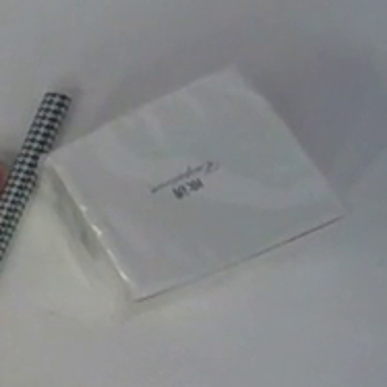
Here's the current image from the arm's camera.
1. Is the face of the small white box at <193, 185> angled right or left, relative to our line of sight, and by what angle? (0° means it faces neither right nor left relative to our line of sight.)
Right by 10°.
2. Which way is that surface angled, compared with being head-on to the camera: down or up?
Up.
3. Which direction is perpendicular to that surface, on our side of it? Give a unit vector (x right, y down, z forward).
x=0.17, y=-0.28, z=-0.94
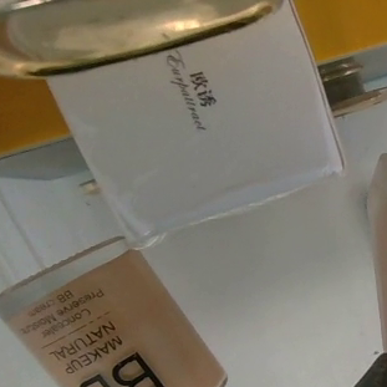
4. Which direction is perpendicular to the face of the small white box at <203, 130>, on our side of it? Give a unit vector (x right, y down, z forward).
x=-0.14, y=0.03, z=-0.99
